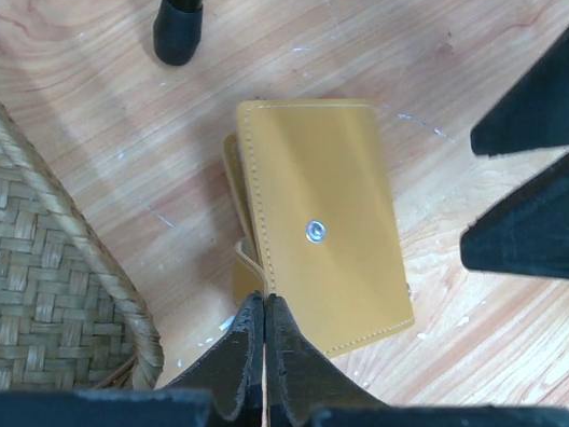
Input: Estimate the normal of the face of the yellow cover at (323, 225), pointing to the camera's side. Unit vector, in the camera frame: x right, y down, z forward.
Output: x=0.48, y=-0.12, z=-0.87
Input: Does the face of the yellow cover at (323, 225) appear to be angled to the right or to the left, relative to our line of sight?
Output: To the right
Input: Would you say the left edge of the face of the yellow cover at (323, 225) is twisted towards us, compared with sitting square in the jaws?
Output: Yep
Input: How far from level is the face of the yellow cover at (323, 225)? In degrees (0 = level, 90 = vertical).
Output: 9°
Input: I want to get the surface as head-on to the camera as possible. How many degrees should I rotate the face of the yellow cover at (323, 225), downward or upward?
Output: Turn it 6° downward
